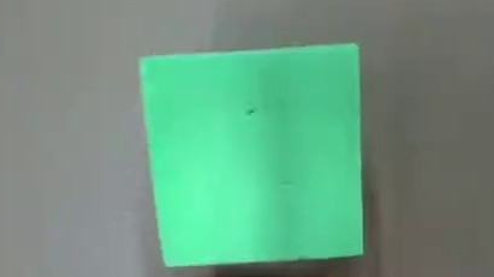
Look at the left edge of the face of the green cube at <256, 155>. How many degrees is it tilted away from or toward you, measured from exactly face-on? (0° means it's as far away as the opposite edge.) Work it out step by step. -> Normal (right, down, forward): (-0.10, -0.06, -0.99)
Result: Away from me by 5 degrees.
